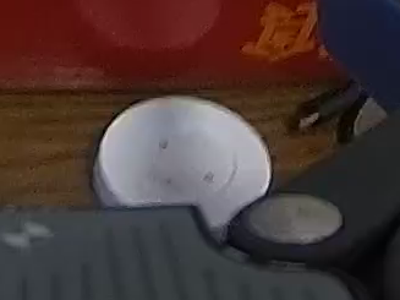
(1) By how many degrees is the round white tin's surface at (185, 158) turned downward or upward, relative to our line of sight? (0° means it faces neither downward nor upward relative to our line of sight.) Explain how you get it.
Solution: Normal (right, down, forward): [0.21, -0.62, -0.76]
Result: up by 39°
